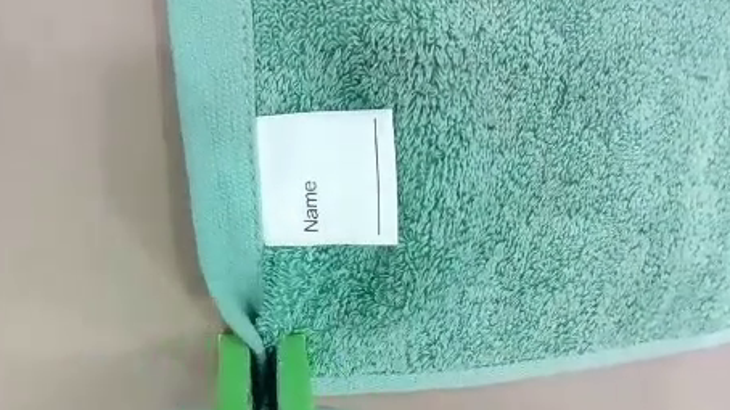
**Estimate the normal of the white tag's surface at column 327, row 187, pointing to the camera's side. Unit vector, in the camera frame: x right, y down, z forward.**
[0.24, 0.31, -0.92]

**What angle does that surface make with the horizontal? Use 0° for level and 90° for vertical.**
2°

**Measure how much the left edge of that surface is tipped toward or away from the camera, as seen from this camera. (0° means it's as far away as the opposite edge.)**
Toward the camera by 11°

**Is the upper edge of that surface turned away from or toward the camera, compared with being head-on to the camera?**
Toward the camera

